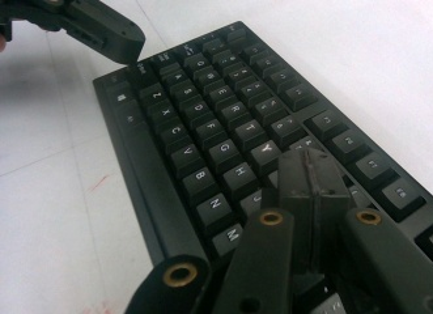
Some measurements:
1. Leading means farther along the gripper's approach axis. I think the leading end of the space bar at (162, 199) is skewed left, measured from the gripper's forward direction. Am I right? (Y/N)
Y
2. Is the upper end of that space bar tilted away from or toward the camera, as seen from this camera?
away from the camera
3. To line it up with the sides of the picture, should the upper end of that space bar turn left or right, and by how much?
turn it 23 deg right
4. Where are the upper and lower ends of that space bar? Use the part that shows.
(132, 130) and (191, 268)
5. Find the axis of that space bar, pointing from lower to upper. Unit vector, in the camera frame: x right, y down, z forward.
(-0.41, -0.67, 0.62)
